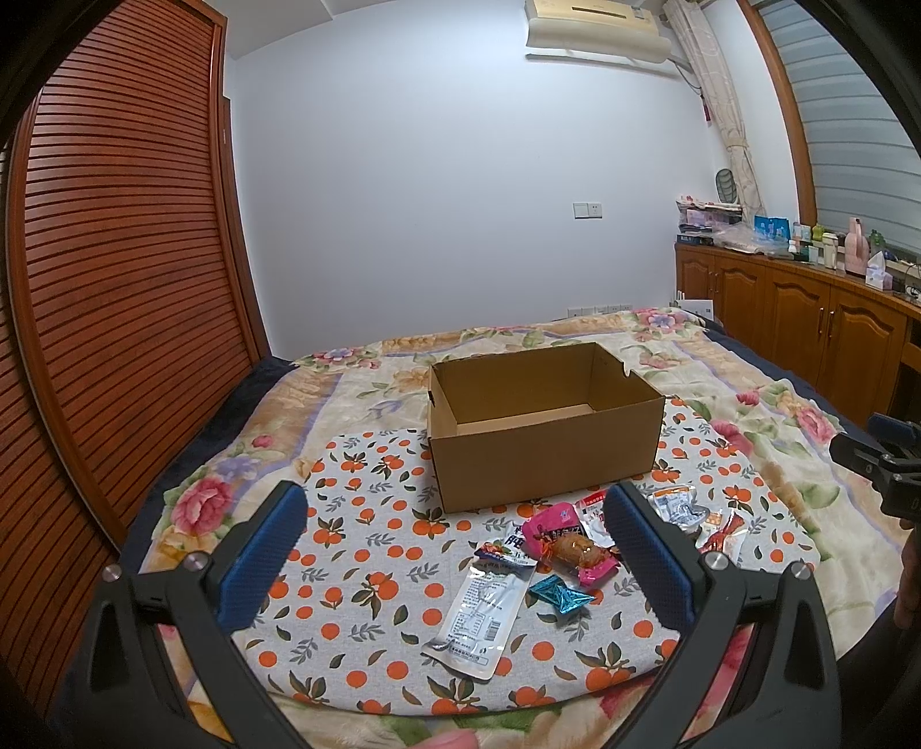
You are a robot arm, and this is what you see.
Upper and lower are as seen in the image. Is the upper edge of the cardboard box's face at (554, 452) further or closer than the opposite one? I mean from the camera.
Closer.

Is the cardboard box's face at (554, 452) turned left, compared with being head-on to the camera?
Nope.

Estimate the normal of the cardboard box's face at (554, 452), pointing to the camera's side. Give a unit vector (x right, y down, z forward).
[0.08, 0.41, -0.91]

